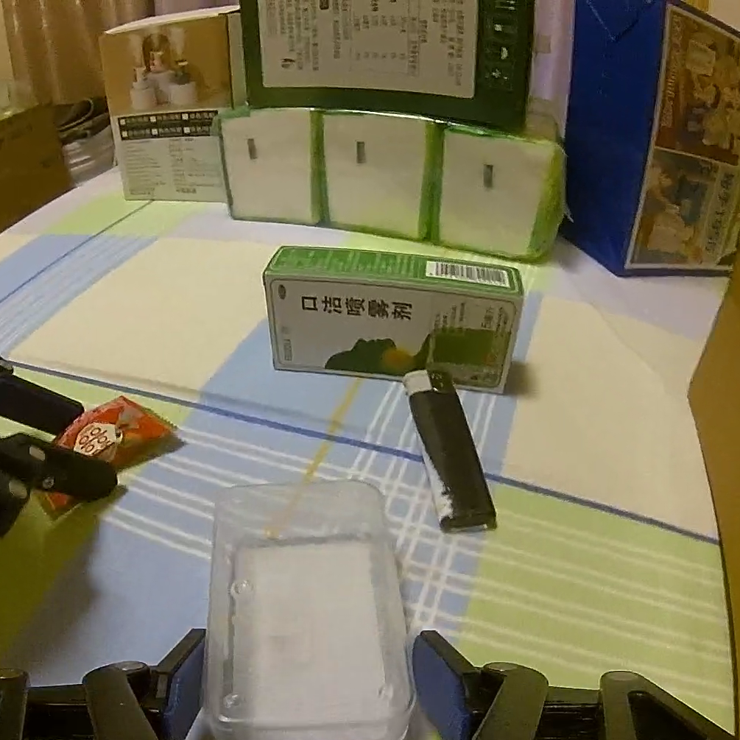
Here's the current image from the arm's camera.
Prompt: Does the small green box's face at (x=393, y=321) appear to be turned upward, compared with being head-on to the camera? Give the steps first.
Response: Normal (right, down, forward): (-0.11, 0.56, -0.82)
Result: No.

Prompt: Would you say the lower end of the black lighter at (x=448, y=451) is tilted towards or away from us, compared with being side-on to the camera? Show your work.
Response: Ends: lower (x=469, y=535); upper (x=425, y=368)
Axis, upper to lower (right, down, forward): (0.12, 0.65, -0.75)
Result: Towards us.

